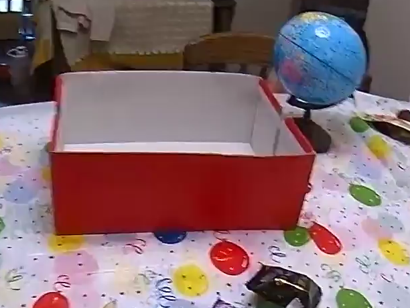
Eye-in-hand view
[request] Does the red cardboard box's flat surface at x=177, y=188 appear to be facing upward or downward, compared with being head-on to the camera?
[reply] Down.
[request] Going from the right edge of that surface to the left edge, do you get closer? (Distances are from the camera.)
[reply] Yes.
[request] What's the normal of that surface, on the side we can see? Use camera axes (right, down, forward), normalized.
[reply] (0.17, 0.57, -0.80)
